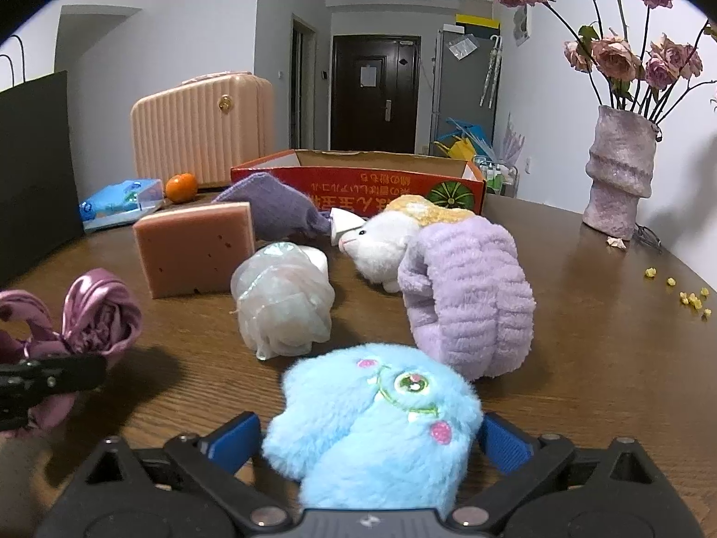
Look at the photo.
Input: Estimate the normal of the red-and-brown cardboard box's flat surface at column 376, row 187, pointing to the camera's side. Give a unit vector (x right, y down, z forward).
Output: [-0.21, 0.46, -0.86]
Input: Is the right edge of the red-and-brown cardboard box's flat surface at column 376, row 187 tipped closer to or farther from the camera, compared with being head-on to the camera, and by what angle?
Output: Closer to the camera by 10°.
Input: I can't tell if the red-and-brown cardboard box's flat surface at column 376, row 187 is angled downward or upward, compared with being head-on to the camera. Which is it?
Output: Downward.
